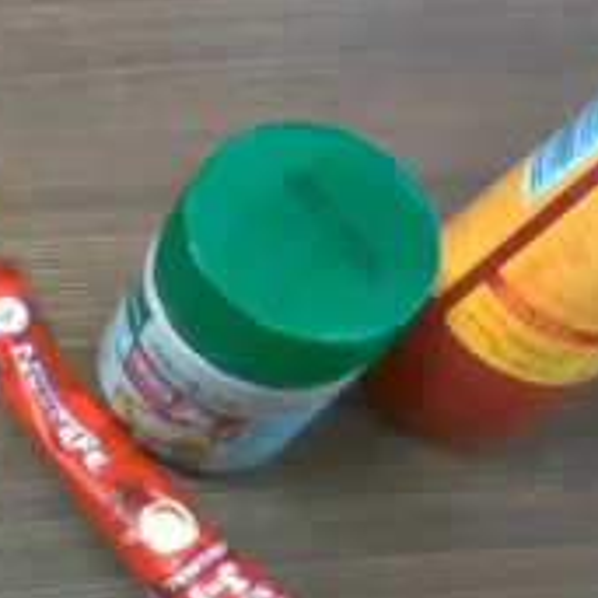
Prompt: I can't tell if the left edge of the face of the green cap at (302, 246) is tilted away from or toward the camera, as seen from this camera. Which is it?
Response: toward

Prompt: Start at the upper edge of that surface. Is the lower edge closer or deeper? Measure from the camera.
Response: closer

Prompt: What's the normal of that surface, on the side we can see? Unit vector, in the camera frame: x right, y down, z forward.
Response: (0.33, -0.47, -0.82)

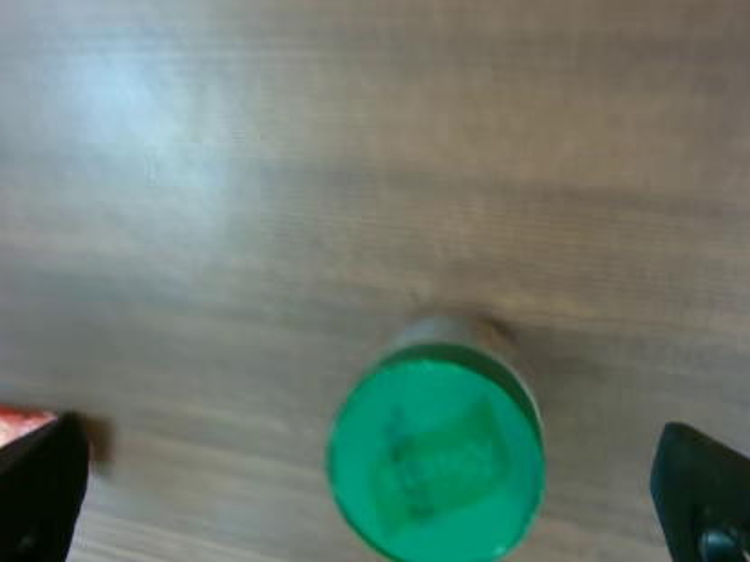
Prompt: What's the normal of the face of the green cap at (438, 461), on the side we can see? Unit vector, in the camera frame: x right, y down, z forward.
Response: (-0.17, 0.04, -0.99)

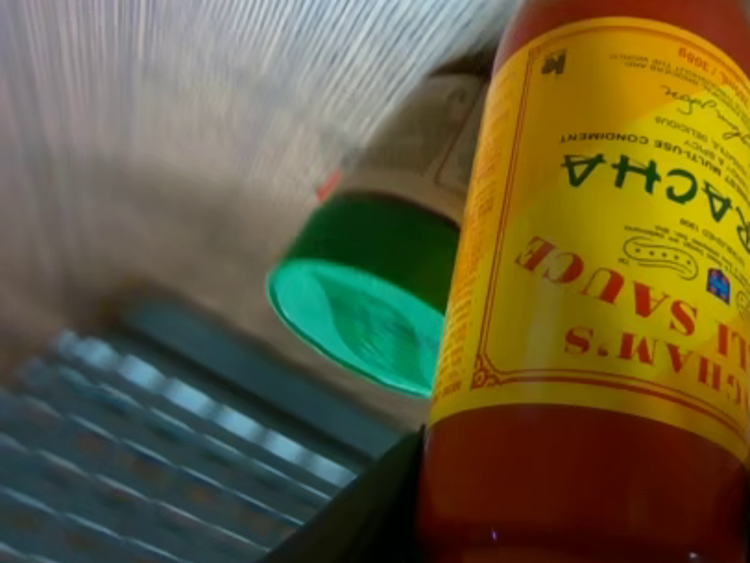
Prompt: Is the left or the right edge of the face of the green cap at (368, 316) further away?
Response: left

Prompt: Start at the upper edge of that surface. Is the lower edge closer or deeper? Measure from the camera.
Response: deeper

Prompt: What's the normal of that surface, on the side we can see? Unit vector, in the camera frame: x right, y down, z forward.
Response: (-0.46, 0.77, -0.45)

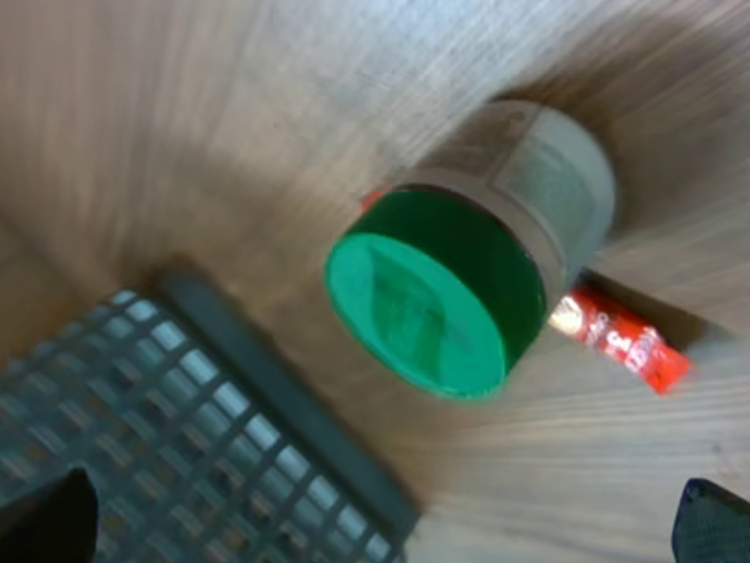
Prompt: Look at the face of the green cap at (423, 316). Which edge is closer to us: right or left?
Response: right

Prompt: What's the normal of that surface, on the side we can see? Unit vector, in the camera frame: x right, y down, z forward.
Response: (-0.58, 0.63, -0.51)

